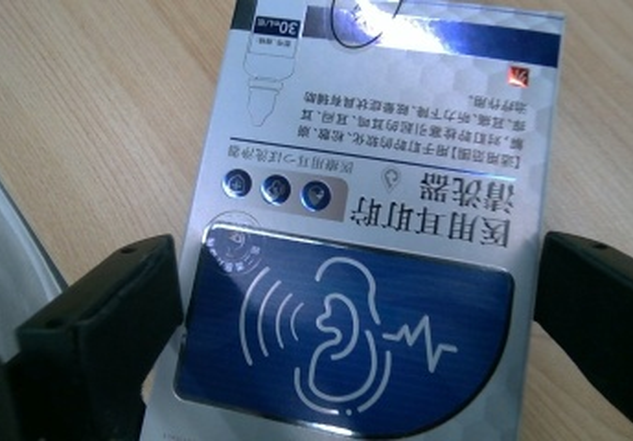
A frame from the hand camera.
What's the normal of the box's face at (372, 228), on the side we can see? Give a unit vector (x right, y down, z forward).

(-0.09, -0.12, -0.99)

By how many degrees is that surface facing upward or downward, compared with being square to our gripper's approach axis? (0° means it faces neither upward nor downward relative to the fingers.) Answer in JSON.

{"direction": "up", "degrees": 25}

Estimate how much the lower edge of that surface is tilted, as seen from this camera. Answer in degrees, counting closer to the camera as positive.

6

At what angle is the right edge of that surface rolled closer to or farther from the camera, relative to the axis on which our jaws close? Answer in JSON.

{"direction": "closer", "degrees": 5}

